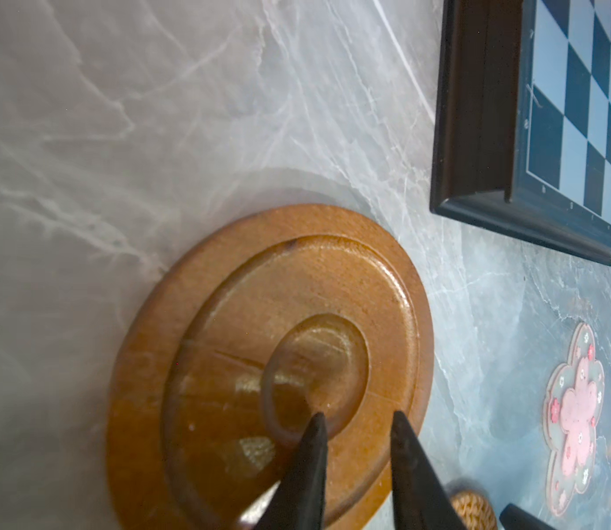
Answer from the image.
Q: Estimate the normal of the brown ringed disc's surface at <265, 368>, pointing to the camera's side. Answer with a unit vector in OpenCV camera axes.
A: (0.45, 0.05, -0.89)
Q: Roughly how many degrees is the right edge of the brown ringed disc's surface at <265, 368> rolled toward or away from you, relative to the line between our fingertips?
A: 37 deg away.
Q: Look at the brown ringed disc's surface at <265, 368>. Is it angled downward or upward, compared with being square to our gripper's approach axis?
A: Up.
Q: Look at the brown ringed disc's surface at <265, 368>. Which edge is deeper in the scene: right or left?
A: Right.
